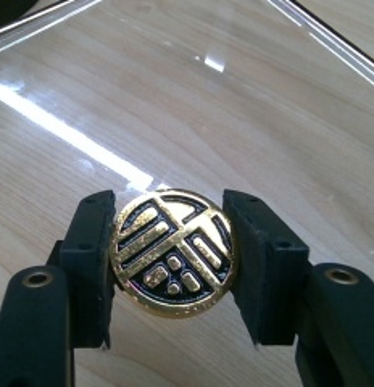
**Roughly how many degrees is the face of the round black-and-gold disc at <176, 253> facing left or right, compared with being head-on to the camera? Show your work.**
Normal (right, down, forward): [0.10, -0.41, -0.91]
Result: right by 4 deg

